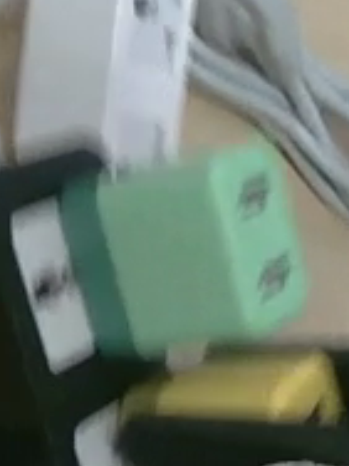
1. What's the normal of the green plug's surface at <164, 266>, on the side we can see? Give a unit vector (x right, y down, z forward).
x=-0.49, y=0.21, z=-0.84
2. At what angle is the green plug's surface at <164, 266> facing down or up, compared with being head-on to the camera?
16 degrees down
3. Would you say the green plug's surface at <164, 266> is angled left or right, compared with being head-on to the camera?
Left
